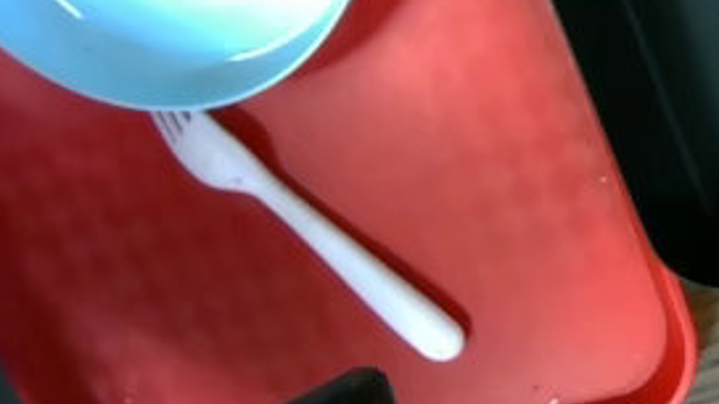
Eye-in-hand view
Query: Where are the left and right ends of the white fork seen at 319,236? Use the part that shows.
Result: 161,109 and 460,350
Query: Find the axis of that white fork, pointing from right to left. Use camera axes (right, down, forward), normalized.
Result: [-0.73, -0.66, 0.18]
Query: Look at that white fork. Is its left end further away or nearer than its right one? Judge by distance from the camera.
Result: further away
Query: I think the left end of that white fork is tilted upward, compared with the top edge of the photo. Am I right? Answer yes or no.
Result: yes
